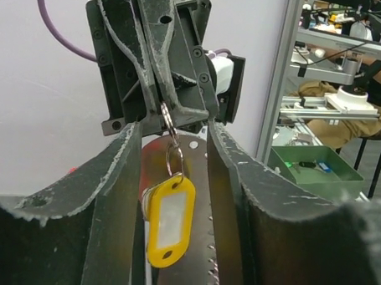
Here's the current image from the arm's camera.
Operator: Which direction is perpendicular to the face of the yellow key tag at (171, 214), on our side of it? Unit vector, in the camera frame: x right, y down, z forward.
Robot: [0.29, 0.39, -0.87]
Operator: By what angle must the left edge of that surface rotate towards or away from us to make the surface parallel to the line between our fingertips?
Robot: turn it away from us by 15°
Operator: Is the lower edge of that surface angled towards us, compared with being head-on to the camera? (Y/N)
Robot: N
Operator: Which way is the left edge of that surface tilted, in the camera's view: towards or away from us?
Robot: towards
